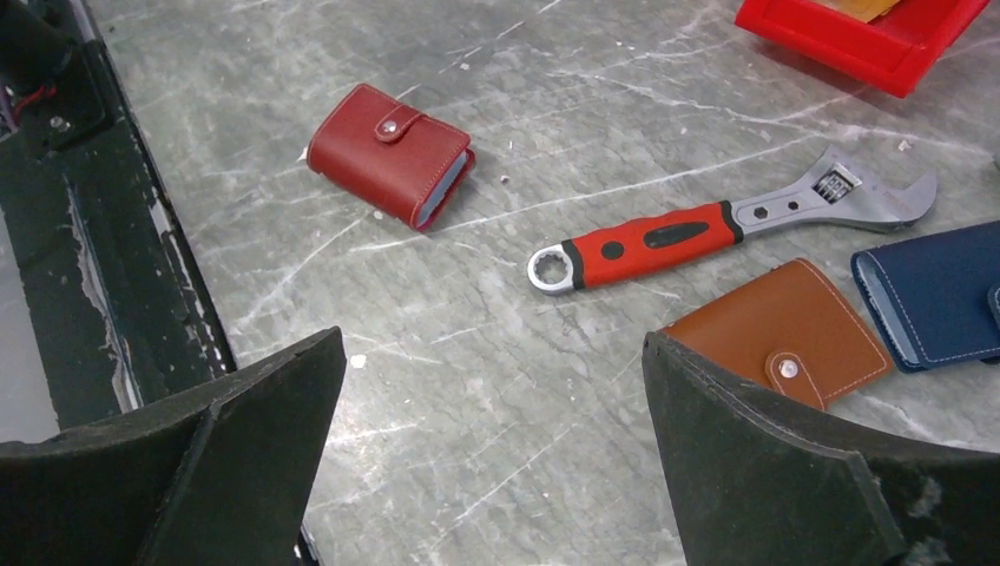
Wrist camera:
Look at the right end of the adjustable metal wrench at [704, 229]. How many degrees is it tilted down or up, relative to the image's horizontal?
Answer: up by 16 degrees
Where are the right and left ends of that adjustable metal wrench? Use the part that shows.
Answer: [933, 163] and [529, 280]
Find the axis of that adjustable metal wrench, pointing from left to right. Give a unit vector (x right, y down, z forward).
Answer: (0.96, -0.28, -0.04)
